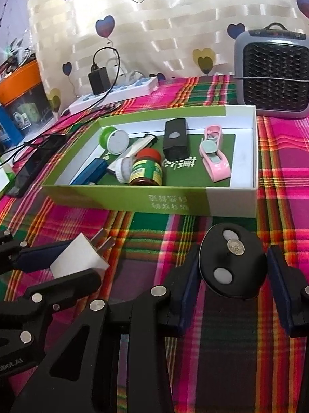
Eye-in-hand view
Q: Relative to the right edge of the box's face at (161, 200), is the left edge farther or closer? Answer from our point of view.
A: Farther
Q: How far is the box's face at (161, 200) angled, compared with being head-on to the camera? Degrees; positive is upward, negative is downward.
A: -53
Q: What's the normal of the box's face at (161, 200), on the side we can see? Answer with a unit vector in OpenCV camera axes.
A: [-0.30, 0.78, -0.55]
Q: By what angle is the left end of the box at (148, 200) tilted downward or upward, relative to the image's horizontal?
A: 3° up
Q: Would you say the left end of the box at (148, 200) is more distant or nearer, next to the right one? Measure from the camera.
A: More distant
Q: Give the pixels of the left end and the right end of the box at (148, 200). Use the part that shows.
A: (42, 195) and (256, 204)
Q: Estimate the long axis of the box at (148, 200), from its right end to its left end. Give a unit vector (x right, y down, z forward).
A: [-0.90, -0.04, 0.43]
